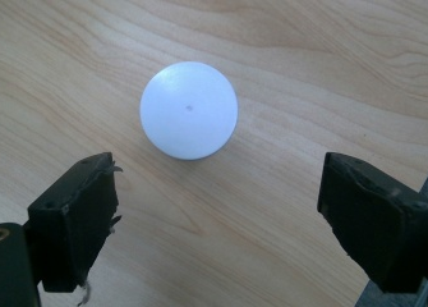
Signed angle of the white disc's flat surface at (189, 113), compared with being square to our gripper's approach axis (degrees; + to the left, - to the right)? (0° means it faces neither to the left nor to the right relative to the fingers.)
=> -1
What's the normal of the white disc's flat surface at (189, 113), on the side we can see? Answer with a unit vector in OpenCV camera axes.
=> x=0.09, y=-0.04, z=-0.99
